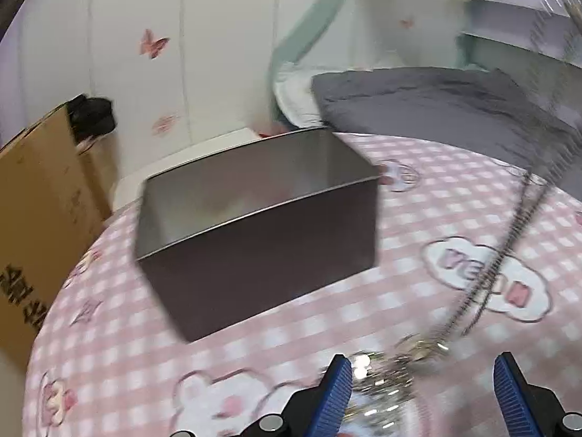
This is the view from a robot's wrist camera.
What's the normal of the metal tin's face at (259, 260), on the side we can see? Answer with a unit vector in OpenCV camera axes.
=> [0.31, 0.50, -0.81]
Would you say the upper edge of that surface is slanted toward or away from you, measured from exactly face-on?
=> Toward.
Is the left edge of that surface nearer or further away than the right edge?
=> Nearer.
